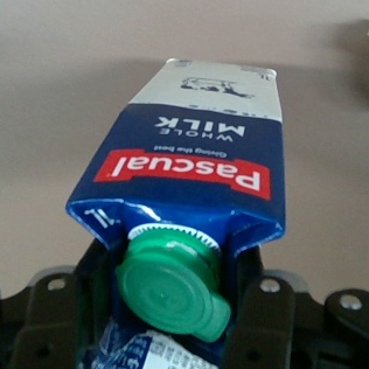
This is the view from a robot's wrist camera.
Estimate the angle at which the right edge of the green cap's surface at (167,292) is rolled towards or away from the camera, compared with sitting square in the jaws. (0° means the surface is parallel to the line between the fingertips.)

17° towards the camera

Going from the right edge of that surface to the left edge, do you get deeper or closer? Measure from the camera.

Deeper

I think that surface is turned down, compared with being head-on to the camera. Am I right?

Yes

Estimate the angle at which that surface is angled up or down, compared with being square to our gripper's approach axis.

15° down

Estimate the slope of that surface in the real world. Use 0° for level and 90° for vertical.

18°

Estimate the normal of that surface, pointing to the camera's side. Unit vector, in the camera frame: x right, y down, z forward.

(-0.33, 0.50, -0.80)

